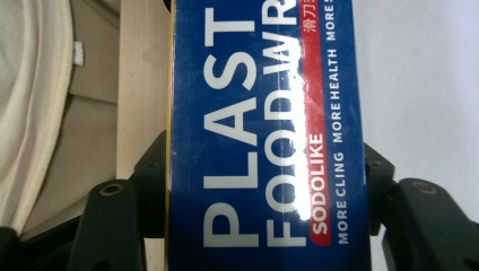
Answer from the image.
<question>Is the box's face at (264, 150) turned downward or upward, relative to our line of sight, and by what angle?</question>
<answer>4 degrees upward.</answer>
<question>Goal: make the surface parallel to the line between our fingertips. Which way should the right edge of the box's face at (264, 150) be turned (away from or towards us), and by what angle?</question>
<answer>Turn it 2 degrees away from us.</answer>
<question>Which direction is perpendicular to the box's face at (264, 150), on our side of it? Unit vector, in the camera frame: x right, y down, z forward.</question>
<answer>[-0.02, -0.14, -0.99]</answer>
